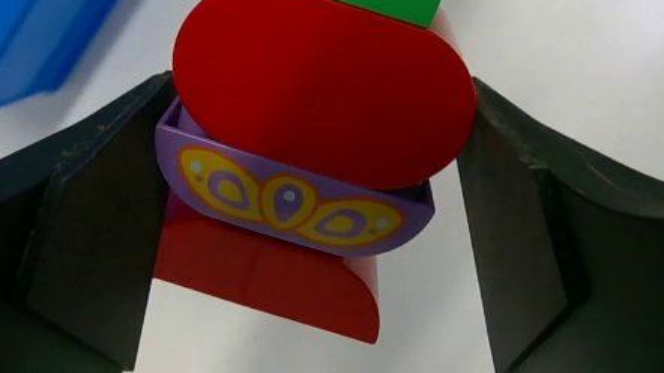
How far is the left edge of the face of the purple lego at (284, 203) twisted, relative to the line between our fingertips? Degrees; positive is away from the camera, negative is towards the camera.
4
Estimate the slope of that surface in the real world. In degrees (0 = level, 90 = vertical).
20°
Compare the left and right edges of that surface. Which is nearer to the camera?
The right edge
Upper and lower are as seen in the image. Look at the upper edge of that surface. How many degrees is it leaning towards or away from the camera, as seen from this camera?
42° towards the camera
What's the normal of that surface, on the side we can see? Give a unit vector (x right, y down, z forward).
[-0.08, 0.65, -0.76]
